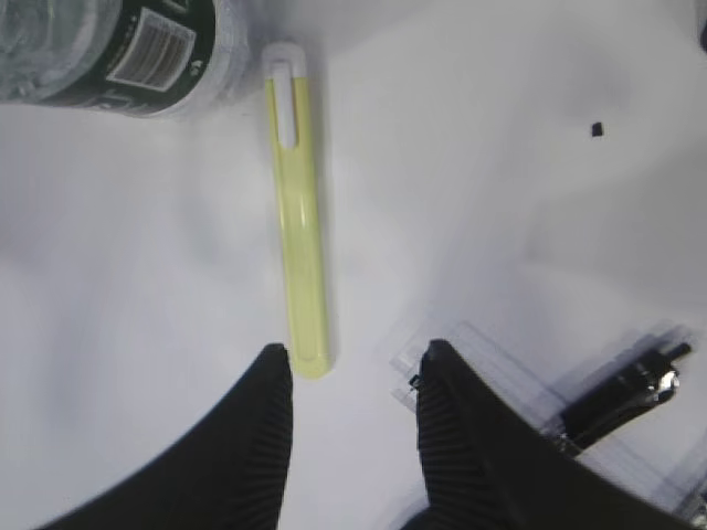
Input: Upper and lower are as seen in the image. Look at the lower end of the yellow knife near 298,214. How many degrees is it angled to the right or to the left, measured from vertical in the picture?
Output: 5° to the right
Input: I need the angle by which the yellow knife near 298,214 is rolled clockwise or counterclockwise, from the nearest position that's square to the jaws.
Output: 4° counterclockwise
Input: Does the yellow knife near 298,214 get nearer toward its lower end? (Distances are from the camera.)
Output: nope
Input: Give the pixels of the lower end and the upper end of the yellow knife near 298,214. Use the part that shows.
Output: 312,378 and 284,43
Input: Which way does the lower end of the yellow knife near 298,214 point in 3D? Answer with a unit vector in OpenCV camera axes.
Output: [0.06, 0.97, 0.23]
